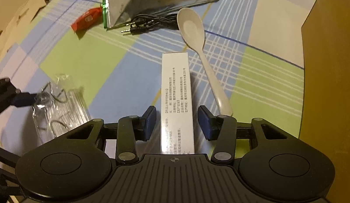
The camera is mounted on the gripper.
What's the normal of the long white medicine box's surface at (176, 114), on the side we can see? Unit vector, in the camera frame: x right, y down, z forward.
[-0.03, -0.29, -0.96]
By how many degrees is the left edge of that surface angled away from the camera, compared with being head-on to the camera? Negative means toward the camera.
1
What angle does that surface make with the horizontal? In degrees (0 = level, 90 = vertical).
3 deg
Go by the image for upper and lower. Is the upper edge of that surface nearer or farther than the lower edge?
farther
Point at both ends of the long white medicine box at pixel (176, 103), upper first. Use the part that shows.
(174, 52) and (179, 154)
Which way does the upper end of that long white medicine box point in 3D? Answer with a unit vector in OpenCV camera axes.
[-0.04, -0.94, 0.33]
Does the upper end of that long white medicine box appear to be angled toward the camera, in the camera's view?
no
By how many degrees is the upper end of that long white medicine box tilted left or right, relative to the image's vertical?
left by 3 deg
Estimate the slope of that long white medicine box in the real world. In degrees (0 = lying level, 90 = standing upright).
0 deg
